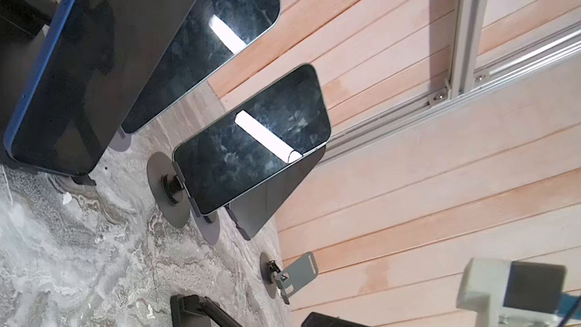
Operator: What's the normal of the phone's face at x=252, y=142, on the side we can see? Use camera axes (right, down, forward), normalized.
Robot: [0.37, 0.07, -0.92]
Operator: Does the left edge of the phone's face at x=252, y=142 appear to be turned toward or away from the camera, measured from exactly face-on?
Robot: toward
